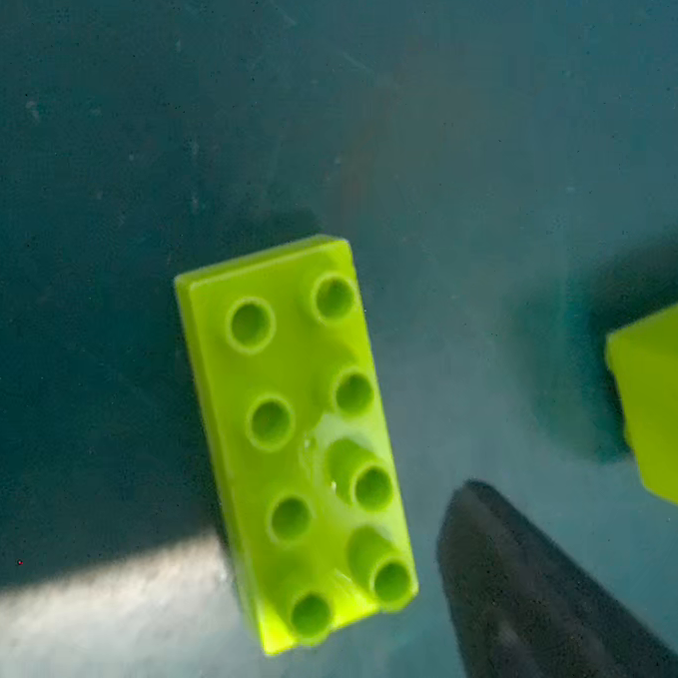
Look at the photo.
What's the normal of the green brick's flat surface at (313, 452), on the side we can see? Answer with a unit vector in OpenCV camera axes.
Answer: x=0.45, y=0.16, z=-0.88
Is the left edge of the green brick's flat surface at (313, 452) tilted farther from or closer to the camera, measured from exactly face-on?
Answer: closer
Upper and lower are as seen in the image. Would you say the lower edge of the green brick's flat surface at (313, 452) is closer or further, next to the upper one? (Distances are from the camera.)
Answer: further
